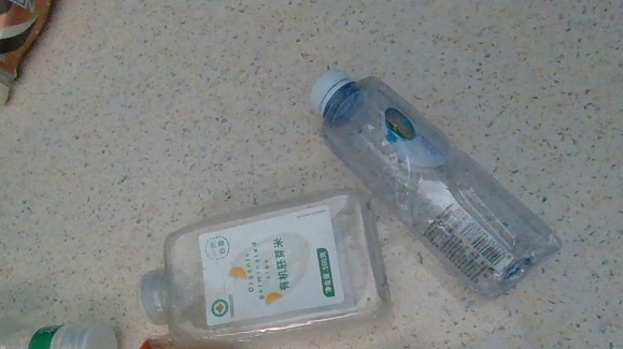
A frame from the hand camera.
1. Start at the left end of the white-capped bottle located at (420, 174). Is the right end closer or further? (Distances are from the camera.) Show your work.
Ends: right (523, 277); left (321, 76)
Axis, left to right (right, down, forward): (0.57, 0.66, -0.49)
Result: Closer.
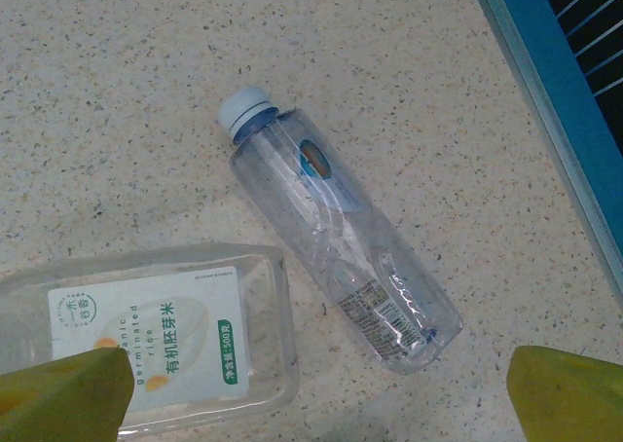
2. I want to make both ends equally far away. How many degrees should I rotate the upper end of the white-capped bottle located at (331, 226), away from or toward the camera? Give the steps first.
Ends: upper (230, 97); lower (435, 358)
Axis, lower to upper (right, down, forward): (-0.61, -0.78, 0.11)
Result: Turn it toward the camera by 5 degrees.
